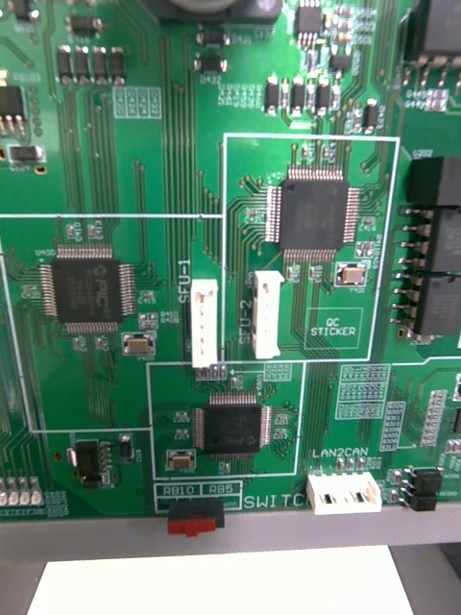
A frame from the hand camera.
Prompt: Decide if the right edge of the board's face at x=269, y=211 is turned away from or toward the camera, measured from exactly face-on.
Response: away

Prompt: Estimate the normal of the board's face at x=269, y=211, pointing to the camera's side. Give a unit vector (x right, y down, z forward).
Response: (0.07, 0.31, -0.95)

